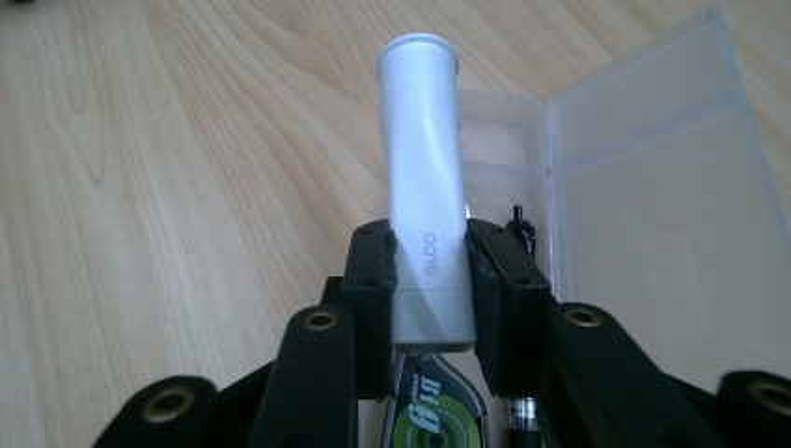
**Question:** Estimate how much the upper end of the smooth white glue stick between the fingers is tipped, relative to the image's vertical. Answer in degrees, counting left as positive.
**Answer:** 4

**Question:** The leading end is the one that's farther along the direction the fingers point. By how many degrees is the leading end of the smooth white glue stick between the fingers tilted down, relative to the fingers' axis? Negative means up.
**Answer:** -54

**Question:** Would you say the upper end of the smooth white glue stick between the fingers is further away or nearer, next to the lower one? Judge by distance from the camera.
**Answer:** Further away

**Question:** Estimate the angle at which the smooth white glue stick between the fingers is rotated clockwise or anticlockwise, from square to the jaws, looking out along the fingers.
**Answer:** 3° anticlockwise

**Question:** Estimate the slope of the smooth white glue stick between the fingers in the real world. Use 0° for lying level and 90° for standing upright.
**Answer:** 6°

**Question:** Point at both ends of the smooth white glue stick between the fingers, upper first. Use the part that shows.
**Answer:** (416, 34) and (436, 351)

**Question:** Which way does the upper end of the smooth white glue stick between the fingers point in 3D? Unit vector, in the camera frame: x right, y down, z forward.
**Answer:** [-0.04, -0.95, 0.31]

